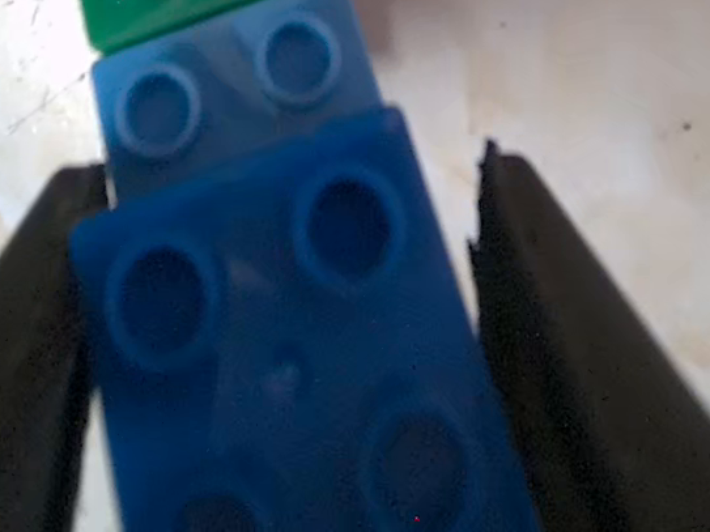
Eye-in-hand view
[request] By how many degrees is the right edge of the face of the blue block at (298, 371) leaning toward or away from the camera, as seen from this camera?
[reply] 2° away
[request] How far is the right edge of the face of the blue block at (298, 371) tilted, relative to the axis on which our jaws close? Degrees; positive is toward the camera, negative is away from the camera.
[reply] -1
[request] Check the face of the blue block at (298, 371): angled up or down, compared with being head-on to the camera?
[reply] Down
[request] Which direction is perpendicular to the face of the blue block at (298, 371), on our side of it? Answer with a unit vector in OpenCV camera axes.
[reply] (0.09, 0.10, -0.99)
